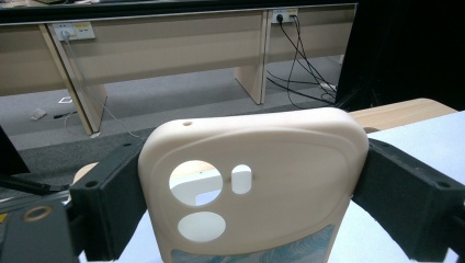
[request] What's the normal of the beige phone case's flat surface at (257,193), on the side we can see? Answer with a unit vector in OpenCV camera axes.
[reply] (0.11, 0.39, -0.91)
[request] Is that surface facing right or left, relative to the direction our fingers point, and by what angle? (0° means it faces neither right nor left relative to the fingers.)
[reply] 6 degrees right
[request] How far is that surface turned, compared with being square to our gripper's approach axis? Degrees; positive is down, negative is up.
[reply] 6
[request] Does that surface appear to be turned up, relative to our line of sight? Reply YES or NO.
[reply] NO
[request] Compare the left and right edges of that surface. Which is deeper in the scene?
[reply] the right edge
